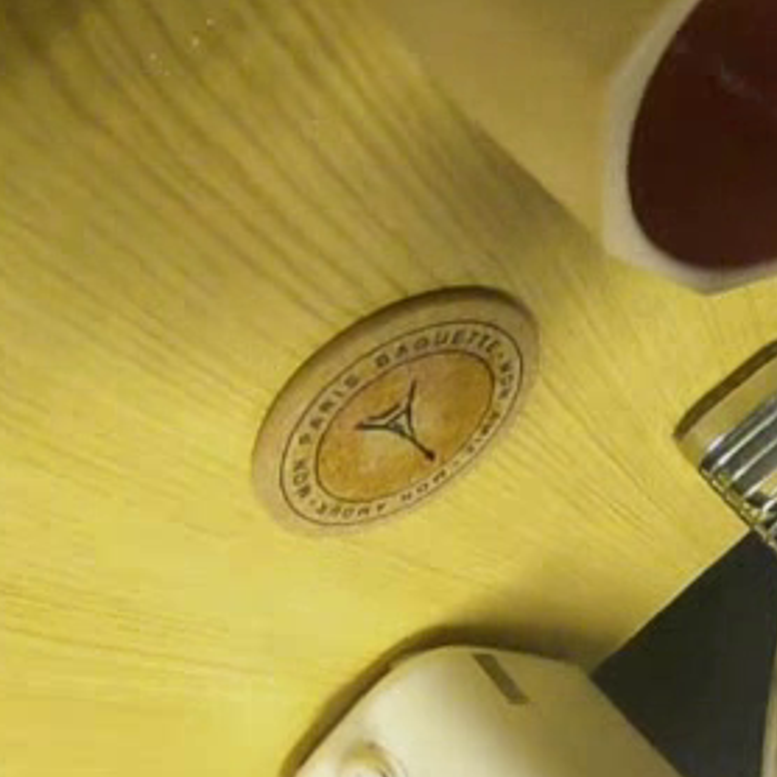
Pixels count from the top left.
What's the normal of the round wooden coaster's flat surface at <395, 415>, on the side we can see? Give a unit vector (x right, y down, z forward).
x=0.52, y=0.51, z=-0.69
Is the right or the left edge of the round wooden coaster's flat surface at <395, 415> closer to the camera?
Left
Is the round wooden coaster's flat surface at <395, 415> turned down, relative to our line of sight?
Yes
